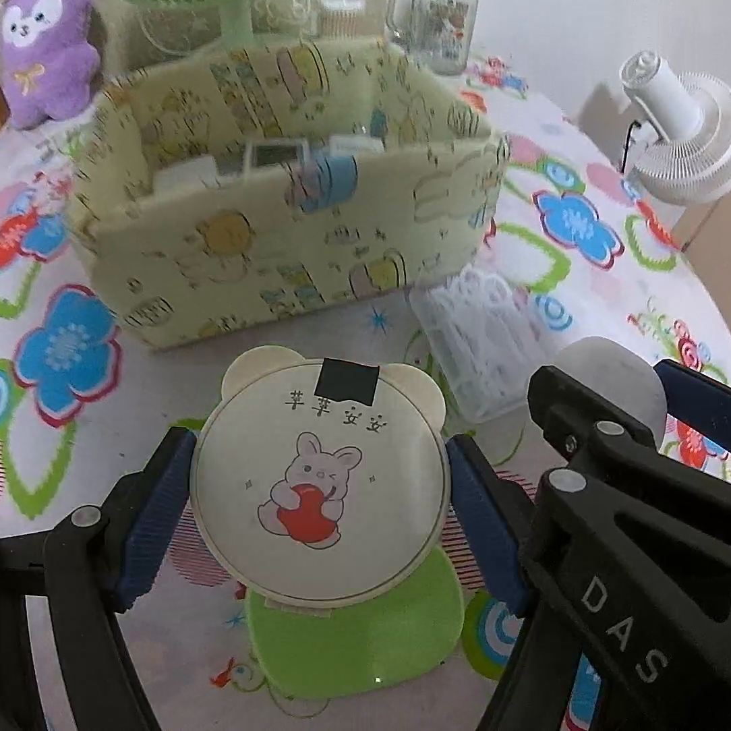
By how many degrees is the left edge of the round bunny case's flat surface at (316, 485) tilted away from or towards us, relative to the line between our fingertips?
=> 0 degrees
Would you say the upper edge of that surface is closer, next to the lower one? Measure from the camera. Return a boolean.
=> false
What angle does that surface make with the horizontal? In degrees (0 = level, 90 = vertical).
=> 1 degree
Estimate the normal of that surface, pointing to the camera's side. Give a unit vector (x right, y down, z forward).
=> x=0.11, y=-0.43, z=-0.89
